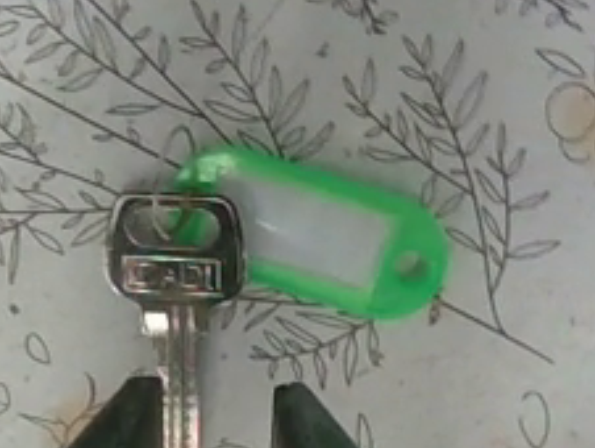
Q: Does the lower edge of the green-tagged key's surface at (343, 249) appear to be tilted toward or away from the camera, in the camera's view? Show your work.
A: Normal (right, down, forward): x=-0.01, y=0.13, z=-0.99
Result: away
